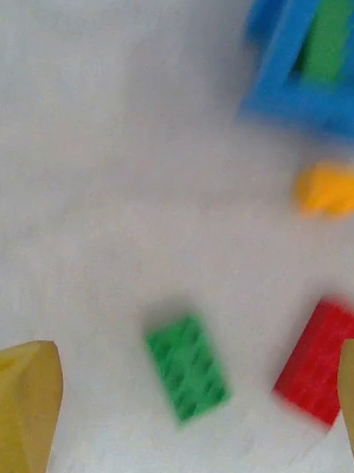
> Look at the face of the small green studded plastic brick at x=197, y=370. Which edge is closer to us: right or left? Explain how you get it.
Normal (right, down, forward): [0.18, -0.08, -0.98]
Result: The left edge.
